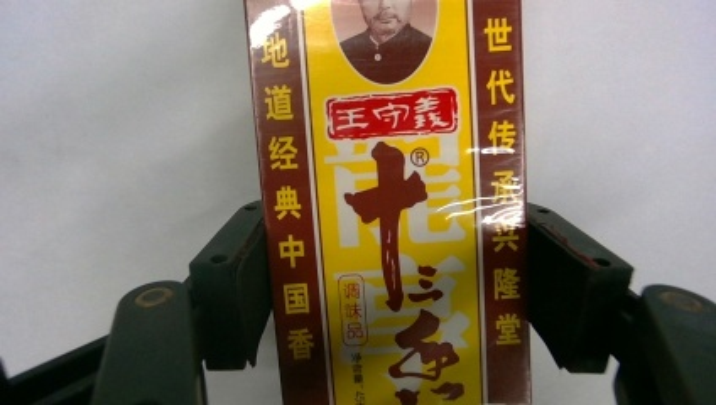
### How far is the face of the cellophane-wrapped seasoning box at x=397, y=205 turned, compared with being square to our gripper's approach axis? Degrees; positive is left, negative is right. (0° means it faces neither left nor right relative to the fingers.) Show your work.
Normal (right, down, forward): x=-0.02, y=0.10, z=-1.00
Fingers: x=0.00, y=-0.30, z=0.95
Result: 1

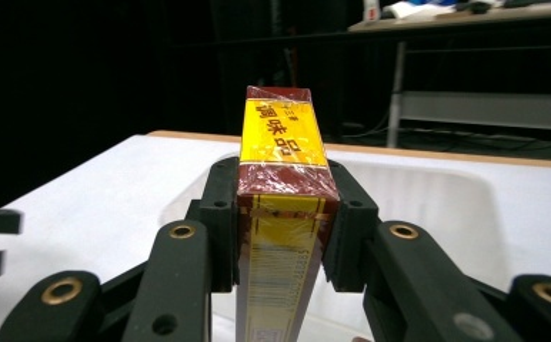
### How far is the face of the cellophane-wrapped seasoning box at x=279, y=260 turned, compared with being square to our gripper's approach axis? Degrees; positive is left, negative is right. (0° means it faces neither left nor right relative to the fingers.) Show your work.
Normal (right, down, forward): x=0.04, y=0.57, z=-0.82
Fingers: x=-0.09, y=-0.31, z=0.95
Result: 2

